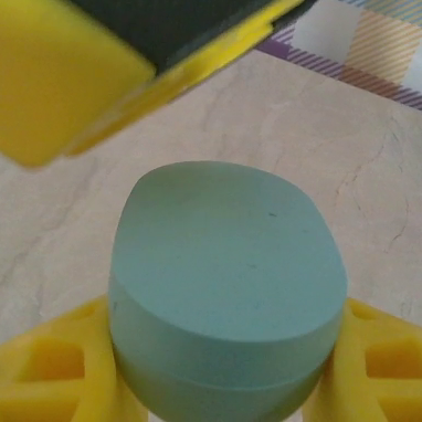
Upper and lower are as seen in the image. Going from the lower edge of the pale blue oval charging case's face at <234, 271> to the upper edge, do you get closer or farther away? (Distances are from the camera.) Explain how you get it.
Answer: Normal (right, down, forward): [0.11, -0.76, -0.64]
Result: farther away
